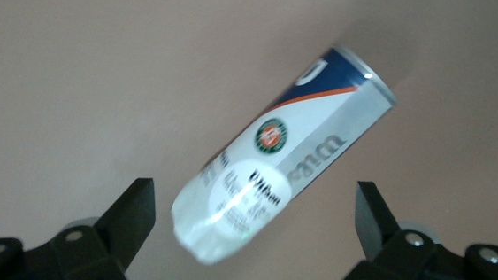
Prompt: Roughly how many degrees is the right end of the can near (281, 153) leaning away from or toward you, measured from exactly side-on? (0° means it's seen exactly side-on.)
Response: toward by 14 degrees

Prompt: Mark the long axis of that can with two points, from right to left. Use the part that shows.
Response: (368, 66) and (185, 248)

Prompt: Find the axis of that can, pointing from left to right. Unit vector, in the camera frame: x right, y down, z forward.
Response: x=0.69, y=-0.68, z=-0.25

